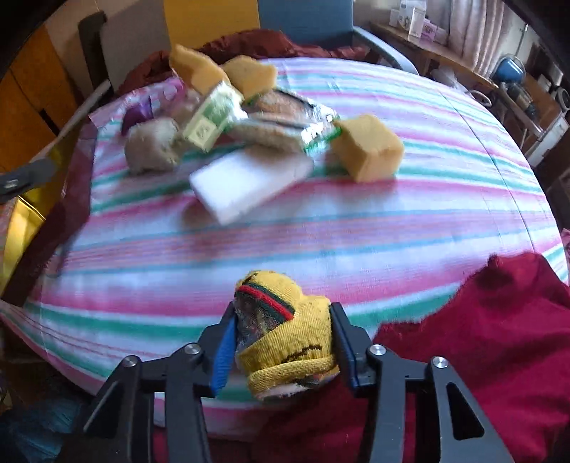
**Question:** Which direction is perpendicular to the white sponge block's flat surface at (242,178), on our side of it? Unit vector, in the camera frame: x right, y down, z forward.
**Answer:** x=-0.01, y=-0.54, z=-0.84

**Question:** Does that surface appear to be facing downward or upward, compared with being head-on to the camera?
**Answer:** Up

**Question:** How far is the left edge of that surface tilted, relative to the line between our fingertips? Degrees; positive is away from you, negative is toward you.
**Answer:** 1

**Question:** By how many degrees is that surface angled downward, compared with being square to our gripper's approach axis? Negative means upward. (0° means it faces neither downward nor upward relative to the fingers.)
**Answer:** -43

